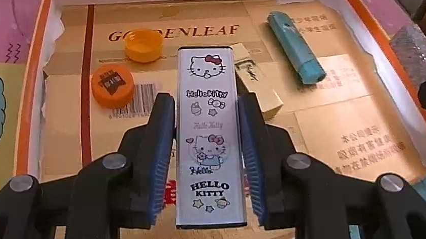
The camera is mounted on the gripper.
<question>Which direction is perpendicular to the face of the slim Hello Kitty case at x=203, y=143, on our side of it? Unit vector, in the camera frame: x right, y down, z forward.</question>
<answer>(0.12, -0.32, -0.94)</answer>
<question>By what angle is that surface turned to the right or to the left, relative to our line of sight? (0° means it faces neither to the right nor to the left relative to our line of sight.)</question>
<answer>right by 5°</answer>
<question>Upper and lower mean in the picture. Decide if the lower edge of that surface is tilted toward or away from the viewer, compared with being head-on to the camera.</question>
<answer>toward</answer>
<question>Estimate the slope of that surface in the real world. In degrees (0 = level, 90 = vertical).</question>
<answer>11°</answer>
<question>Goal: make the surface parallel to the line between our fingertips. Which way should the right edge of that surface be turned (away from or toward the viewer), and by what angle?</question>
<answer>turn it toward the viewer by 5°</answer>
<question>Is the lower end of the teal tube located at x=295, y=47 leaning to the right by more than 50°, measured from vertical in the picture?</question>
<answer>no</answer>
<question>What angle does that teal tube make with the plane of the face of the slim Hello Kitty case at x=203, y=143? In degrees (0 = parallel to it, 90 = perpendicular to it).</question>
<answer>12°</answer>
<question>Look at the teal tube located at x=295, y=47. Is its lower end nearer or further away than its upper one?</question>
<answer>nearer</answer>
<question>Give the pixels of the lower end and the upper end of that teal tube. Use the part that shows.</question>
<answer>x=316, y=84 and x=273, y=10</answer>
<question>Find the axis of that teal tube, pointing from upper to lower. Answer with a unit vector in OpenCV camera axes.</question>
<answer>(0.26, 0.84, -0.47)</answer>
